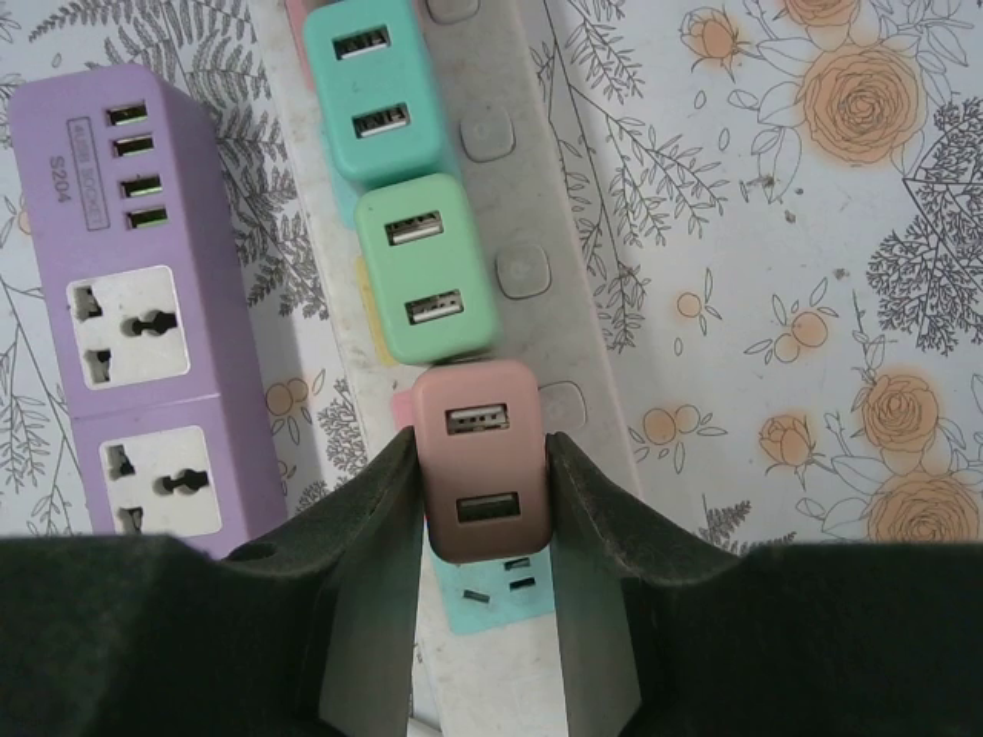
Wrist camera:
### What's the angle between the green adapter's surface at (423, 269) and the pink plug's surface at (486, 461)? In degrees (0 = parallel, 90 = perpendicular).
6 degrees

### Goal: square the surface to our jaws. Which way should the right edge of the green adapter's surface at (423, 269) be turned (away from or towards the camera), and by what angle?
0 degrees

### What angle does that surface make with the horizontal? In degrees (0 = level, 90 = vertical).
2 degrees

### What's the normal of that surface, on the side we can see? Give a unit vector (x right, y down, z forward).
x=0.00, y=0.02, z=-1.00

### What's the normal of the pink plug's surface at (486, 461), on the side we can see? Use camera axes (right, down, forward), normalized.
x=0.08, y=-0.06, z=-1.00

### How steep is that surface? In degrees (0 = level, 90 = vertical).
9 degrees

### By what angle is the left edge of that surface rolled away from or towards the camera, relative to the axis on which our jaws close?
5 degrees towards the camera

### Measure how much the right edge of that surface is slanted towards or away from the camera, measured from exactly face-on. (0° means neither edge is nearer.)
4 degrees away from the camera

